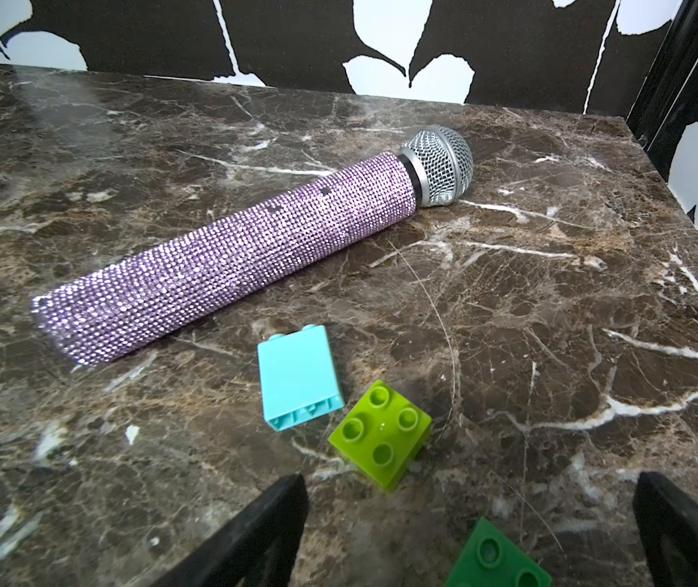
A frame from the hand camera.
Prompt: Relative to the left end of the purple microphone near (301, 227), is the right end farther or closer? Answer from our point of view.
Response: farther

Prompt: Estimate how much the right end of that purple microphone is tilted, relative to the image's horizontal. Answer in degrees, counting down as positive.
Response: -25

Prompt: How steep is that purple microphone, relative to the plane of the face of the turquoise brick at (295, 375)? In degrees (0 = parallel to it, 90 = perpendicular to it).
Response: 1 degree

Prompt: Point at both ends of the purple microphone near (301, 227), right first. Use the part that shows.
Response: (470, 150) and (52, 342)

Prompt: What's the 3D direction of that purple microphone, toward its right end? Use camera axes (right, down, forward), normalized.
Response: [0.86, -0.49, 0.14]

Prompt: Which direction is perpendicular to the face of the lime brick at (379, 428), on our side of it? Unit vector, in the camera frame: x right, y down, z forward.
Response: [-0.15, -0.61, -0.78]

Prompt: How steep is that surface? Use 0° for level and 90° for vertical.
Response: 0 degrees

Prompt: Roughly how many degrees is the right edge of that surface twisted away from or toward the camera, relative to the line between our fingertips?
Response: 7 degrees away

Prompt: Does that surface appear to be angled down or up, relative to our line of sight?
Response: up

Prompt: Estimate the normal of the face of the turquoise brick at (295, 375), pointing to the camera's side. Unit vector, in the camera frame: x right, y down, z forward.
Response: [-0.18, -0.59, -0.78]

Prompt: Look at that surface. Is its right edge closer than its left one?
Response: yes

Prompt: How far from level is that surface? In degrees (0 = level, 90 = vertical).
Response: 2 degrees

